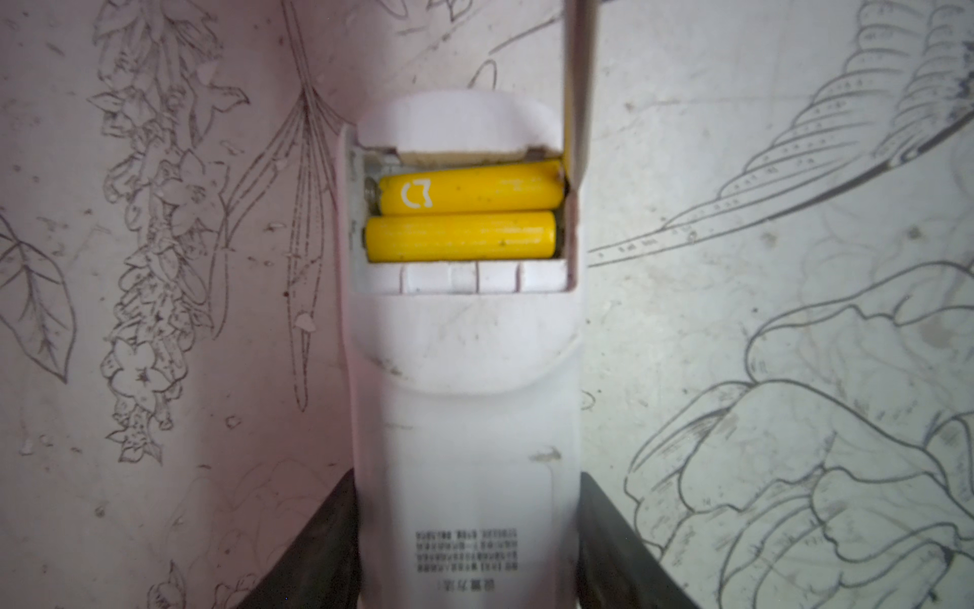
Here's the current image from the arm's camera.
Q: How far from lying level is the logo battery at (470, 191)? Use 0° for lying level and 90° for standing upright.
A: 1°
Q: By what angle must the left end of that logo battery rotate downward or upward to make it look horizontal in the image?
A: turn it 4° up
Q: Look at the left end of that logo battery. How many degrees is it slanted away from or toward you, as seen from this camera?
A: 2° away
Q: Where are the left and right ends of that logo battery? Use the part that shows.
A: (378, 198) and (563, 184)
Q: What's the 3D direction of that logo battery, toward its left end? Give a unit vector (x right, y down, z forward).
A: [-1.00, 0.05, 0.01]
